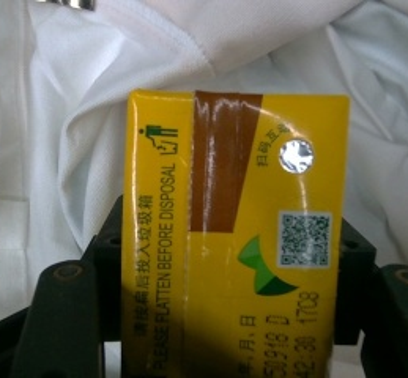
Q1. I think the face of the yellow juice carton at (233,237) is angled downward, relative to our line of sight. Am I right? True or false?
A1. true

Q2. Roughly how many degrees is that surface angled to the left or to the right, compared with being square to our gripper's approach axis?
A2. left by 3 degrees

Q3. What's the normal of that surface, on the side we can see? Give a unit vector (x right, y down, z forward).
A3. [0.01, 0.08, -1.00]

